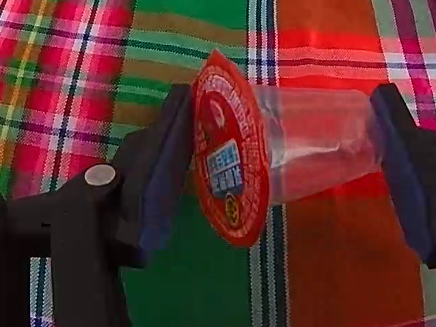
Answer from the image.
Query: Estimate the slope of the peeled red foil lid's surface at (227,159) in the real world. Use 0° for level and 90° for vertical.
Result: 67°
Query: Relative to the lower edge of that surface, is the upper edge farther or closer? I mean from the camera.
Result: closer
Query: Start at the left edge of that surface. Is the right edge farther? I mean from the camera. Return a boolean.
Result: false
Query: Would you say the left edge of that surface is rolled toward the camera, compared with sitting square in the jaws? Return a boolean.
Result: false
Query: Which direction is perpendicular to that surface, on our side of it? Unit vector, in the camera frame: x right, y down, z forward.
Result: [-0.86, 0.10, -0.50]
